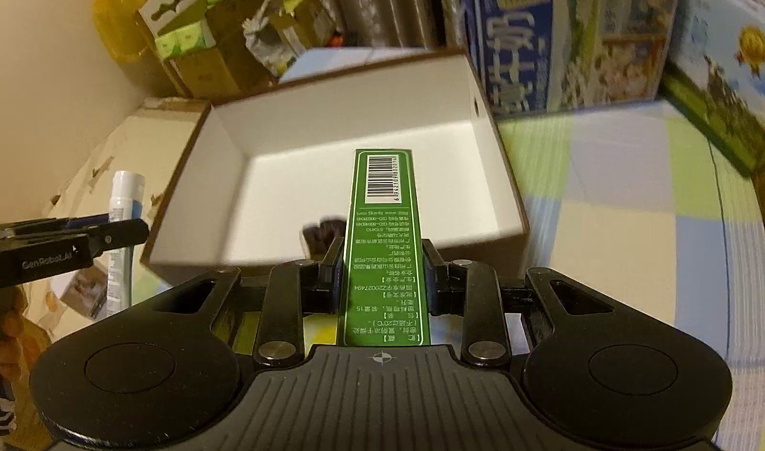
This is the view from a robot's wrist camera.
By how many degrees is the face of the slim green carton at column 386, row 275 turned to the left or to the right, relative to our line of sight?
Left by 1 deg
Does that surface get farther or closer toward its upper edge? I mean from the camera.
Farther
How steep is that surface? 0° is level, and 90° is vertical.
16 deg
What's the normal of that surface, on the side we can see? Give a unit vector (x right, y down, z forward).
(-0.03, -0.69, -0.73)
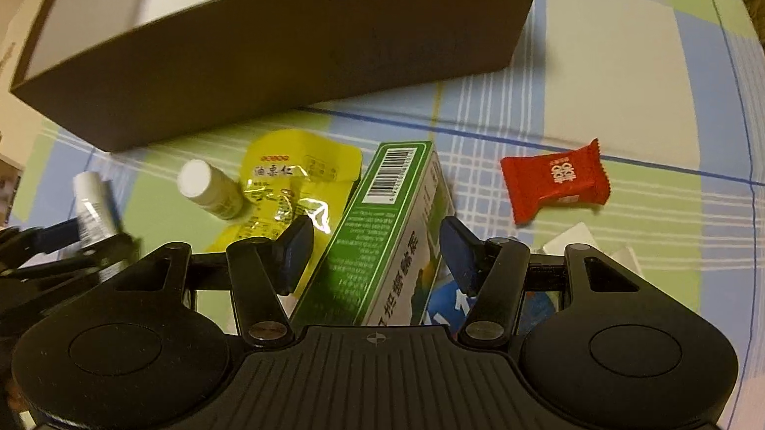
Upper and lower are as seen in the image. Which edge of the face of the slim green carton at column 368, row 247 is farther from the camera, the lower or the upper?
Upper
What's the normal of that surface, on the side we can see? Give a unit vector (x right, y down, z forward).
(-0.30, -0.64, -0.71)
